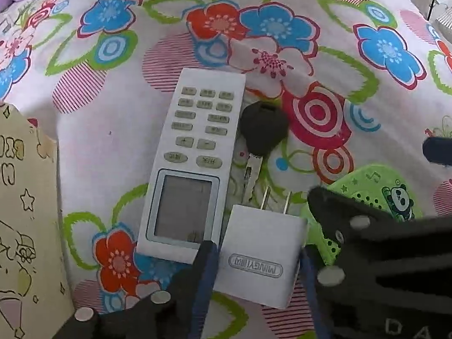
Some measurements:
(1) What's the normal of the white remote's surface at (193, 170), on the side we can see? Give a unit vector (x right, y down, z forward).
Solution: [-0.02, -0.30, -0.95]
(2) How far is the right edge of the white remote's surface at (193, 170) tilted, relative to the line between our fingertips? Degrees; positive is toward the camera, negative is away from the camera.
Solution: -4
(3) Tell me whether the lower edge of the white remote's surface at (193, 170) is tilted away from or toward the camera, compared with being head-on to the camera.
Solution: Toward
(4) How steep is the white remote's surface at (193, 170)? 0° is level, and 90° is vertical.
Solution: 1°
